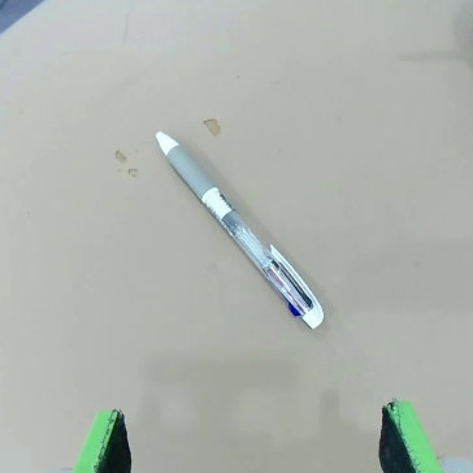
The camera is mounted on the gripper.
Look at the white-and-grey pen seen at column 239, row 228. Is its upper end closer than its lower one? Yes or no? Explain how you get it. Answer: Ends: upper column 156, row 134; lower column 320, row 323
Axis, lower to upper (right, down, forward): [-0.63, -0.73, 0.28]
Result: No.
